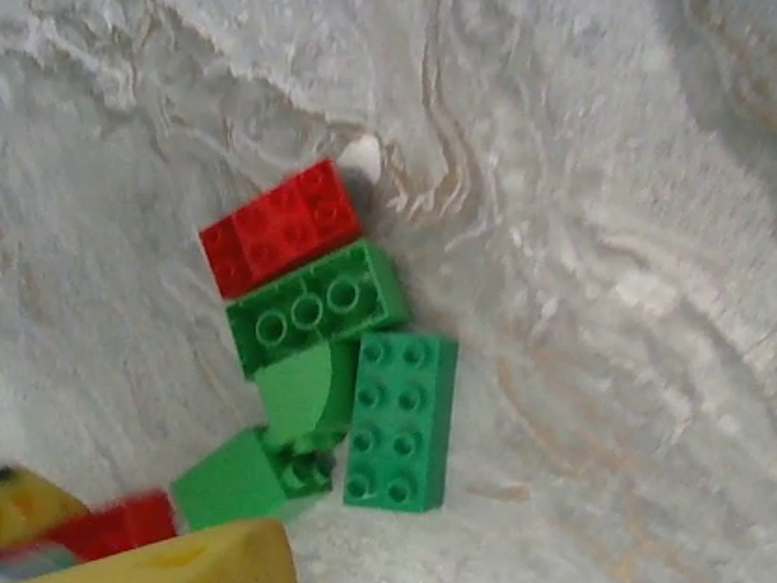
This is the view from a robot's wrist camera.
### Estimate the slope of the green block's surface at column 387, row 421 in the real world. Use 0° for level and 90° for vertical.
4°

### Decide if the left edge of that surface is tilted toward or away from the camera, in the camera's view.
away from the camera

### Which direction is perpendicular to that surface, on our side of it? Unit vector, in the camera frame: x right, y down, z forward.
(-0.38, -0.13, -0.91)

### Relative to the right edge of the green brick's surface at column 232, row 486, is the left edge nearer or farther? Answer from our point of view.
farther

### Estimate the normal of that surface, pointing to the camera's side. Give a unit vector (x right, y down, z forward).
(-0.43, -0.13, -0.89)

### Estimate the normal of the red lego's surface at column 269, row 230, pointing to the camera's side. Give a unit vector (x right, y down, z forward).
(-0.43, -0.13, -0.89)

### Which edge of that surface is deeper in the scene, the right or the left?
the left edge

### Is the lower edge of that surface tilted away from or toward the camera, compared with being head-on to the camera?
toward the camera

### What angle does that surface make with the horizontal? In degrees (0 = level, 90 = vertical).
1°

